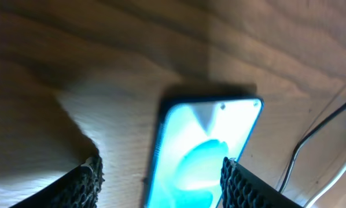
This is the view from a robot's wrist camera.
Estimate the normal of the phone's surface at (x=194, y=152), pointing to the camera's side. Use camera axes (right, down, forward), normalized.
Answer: [0.45, 0.44, -0.77]
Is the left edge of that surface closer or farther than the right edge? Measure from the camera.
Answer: closer
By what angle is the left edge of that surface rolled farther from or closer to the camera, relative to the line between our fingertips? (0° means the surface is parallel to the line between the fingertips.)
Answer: closer by 24 degrees
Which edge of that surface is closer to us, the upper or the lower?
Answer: upper
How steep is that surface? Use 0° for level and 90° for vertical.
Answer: 3 degrees
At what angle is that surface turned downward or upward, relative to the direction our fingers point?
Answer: down by 3 degrees
